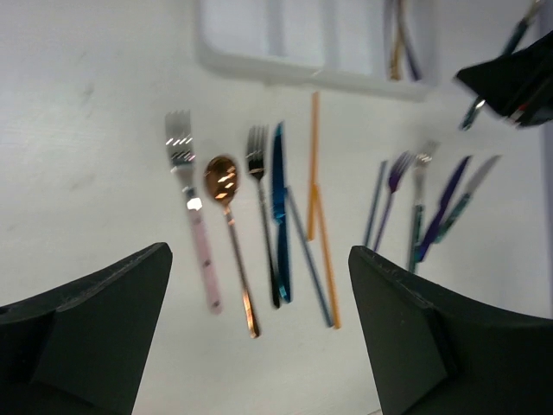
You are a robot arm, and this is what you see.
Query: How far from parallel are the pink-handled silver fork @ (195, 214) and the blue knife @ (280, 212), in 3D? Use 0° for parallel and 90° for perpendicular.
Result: 10 deg
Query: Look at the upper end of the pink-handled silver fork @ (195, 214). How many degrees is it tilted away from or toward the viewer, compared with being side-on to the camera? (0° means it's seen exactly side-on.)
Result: toward by 1 deg
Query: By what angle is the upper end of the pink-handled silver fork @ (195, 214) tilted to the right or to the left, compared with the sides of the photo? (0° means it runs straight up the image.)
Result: left by 12 deg
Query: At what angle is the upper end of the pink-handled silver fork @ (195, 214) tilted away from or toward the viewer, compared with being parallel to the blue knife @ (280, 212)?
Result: toward by 2 deg
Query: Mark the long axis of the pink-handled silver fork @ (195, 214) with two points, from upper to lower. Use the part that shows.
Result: (172, 112) and (217, 313)
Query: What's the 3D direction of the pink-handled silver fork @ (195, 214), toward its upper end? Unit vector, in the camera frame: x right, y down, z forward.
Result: (-0.20, -0.98, -0.05)
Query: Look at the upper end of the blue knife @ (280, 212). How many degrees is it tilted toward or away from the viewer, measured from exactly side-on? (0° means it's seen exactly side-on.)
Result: 0 deg
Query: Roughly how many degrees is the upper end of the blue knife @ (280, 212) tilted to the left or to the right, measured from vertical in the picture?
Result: left by 3 deg
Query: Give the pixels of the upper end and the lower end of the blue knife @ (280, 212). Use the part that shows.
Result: (275, 122) and (285, 302)
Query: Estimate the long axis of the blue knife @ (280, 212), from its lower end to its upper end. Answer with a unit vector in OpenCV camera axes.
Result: (-0.05, -1.00, 0.02)
